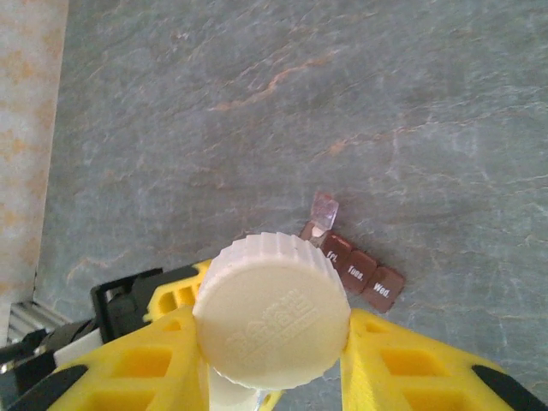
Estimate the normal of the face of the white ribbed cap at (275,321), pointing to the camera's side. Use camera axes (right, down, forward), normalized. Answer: [0.01, 0.24, -0.97]
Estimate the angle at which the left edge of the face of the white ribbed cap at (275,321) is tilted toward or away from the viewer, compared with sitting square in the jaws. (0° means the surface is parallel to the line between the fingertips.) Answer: 1° toward the viewer.
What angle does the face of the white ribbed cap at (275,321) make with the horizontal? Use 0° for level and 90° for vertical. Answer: 31°.
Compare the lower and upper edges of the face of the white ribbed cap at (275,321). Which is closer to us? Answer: The upper edge.
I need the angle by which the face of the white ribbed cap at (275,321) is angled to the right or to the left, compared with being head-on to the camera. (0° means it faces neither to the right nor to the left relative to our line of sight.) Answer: 1° to the right.
